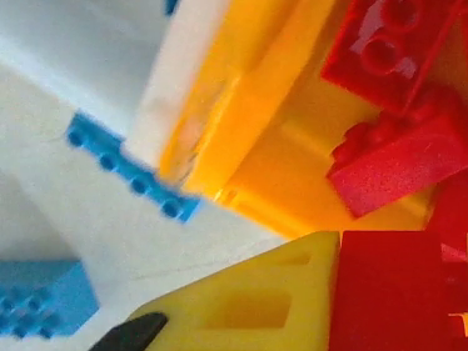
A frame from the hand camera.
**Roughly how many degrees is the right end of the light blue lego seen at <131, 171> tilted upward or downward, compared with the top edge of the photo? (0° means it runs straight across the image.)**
39° down.

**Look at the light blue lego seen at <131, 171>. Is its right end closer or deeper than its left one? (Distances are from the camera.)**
Closer.

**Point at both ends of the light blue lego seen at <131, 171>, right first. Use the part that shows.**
<189, 218> and <68, 121>

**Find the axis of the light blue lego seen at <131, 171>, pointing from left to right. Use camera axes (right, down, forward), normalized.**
[0.76, 0.64, -0.10]

